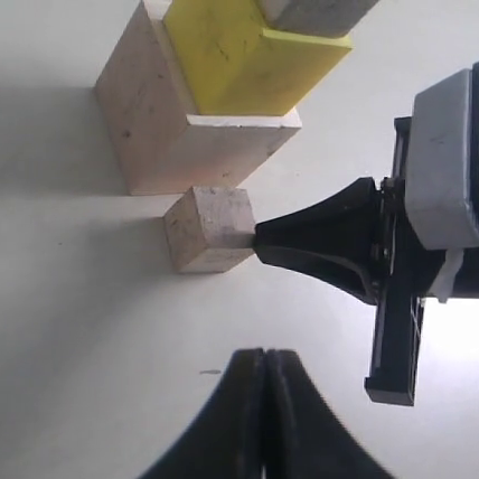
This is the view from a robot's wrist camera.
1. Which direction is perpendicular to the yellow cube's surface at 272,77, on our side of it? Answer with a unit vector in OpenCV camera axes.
[0.33, 0.91, -0.26]
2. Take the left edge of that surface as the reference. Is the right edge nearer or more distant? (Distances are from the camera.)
More distant
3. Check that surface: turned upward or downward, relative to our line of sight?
Down
